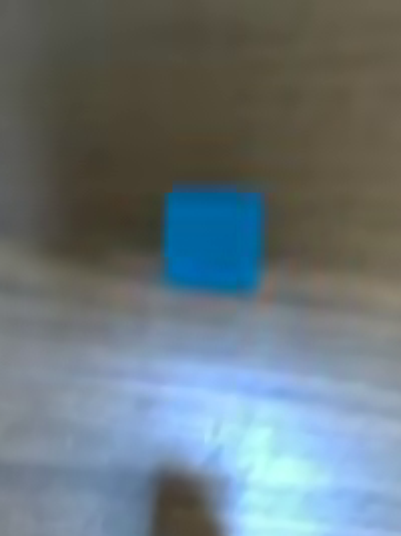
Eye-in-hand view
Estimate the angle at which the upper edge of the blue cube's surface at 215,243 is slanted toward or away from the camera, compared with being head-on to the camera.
toward by 1 degree
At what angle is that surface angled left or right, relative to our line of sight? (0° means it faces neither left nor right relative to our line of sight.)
left by 4 degrees
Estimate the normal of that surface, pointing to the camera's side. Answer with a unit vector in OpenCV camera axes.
(-0.10, 0.05, -0.99)
